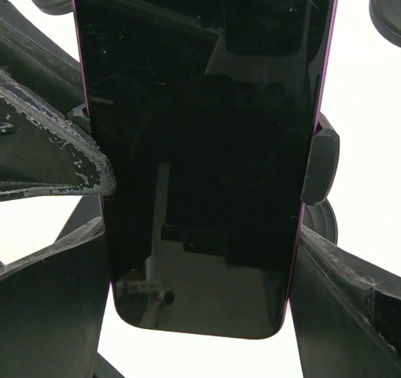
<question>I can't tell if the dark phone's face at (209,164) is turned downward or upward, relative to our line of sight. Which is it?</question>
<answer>down</answer>
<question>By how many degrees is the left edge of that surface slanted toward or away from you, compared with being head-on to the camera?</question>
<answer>5 degrees away</answer>
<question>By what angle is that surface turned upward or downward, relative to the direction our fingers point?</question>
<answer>29 degrees up</answer>
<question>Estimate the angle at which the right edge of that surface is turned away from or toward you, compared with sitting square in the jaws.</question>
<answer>6 degrees toward</answer>
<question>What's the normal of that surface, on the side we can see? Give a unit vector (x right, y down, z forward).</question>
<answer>[-0.12, 0.36, -0.92]</answer>
